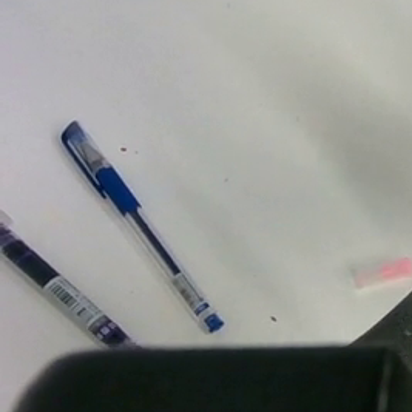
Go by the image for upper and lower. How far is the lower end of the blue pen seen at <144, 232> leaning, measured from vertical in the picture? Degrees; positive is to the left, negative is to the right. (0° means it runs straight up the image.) -36
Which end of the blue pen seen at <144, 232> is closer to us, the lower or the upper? lower
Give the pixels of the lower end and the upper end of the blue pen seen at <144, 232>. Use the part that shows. <217, 330> and <66, 125>
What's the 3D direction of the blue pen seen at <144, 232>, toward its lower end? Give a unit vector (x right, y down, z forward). [0.53, 0.77, -0.35]
